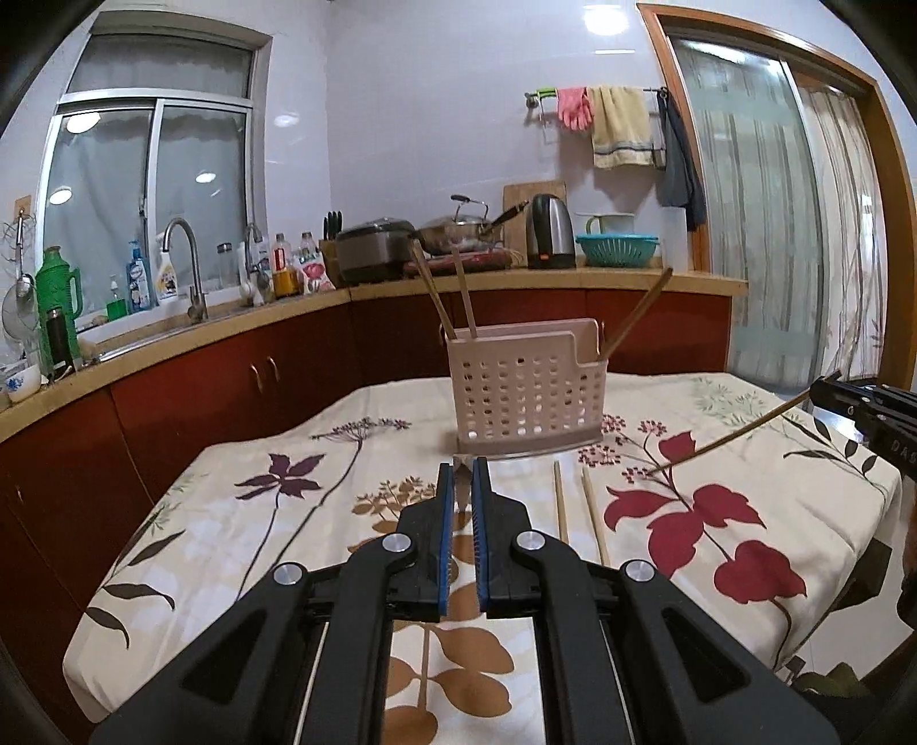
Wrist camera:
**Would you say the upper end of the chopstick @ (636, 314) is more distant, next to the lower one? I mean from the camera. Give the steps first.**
Ends: upper (672, 268); lower (599, 360)
Axis, lower to upper (right, down, forward): x=0.42, y=-0.69, z=-0.59
Result: no

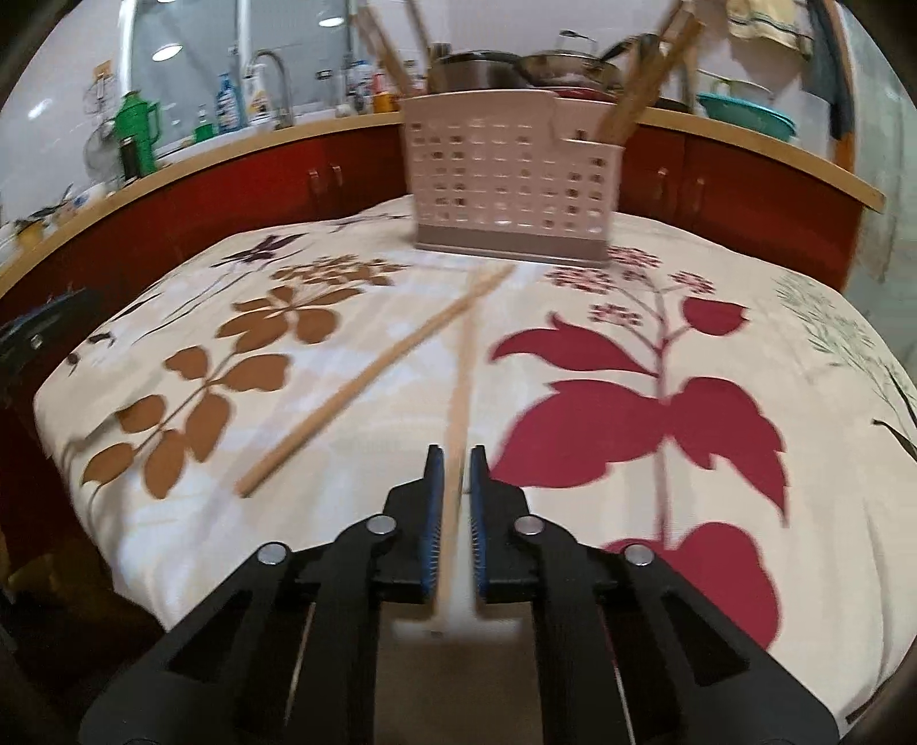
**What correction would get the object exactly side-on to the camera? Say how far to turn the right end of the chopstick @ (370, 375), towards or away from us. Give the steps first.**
Ends: right (513, 264); left (235, 492)
Axis, left to right (right, down, forward): x=0.54, y=-0.55, z=0.64
Result: turn it 38° towards us

